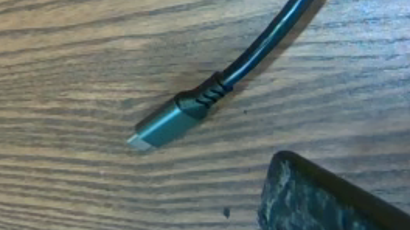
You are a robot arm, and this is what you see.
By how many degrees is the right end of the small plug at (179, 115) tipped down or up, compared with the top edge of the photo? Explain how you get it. Ends: right (226, 81); left (132, 149)
Result: 36 deg up
